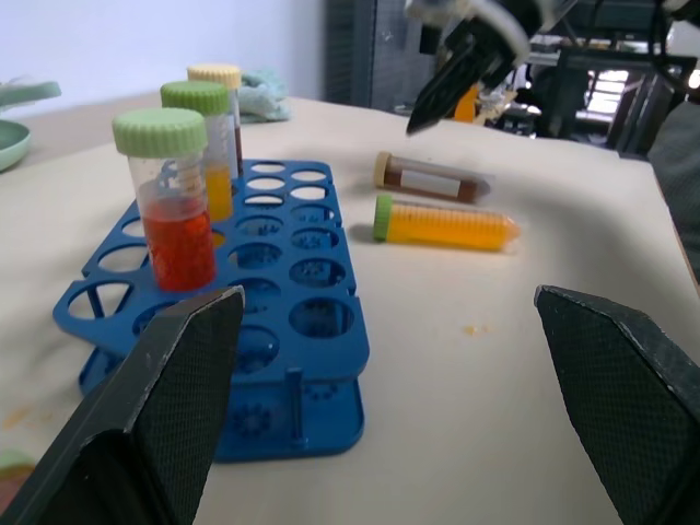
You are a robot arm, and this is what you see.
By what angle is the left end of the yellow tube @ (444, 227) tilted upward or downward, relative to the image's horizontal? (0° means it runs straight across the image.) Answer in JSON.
{"direction": "up", "degrees": 6}
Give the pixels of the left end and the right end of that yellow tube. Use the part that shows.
(374, 220) and (519, 236)
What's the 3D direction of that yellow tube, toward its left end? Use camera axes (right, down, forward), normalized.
[-0.99, -0.12, 0.09]
